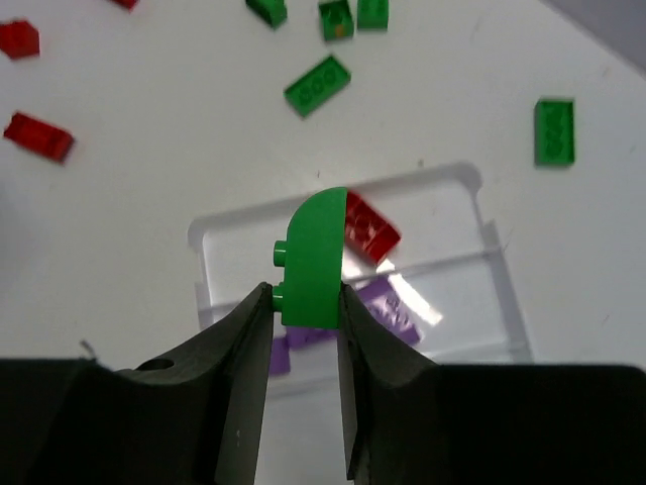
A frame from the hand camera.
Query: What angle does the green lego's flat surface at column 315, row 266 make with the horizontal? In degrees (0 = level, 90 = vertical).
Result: 5 degrees
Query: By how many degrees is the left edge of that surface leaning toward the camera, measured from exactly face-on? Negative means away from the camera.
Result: -3
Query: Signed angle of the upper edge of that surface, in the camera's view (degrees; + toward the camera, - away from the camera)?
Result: -3
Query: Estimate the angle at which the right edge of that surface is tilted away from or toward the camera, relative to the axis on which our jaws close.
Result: 2 degrees toward the camera
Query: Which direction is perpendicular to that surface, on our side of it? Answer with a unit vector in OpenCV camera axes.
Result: [-0.04, -0.11, -0.99]
